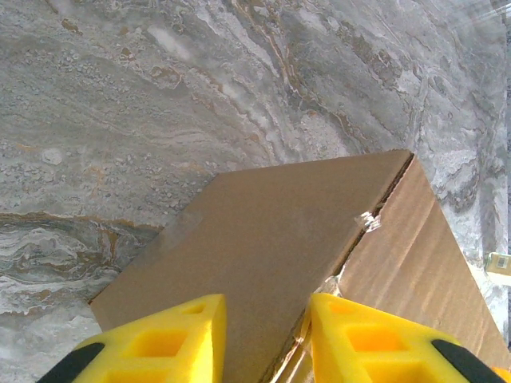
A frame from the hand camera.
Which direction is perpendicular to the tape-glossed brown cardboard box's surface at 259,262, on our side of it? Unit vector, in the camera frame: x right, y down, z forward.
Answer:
[-0.56, -0.75, -0.36]
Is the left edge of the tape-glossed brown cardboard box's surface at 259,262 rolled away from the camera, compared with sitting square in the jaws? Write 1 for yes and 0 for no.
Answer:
1
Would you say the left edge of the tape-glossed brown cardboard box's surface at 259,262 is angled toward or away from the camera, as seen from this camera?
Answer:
Away from the camera.
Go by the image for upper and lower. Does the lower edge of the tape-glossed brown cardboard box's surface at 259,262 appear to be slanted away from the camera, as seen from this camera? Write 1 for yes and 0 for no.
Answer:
0
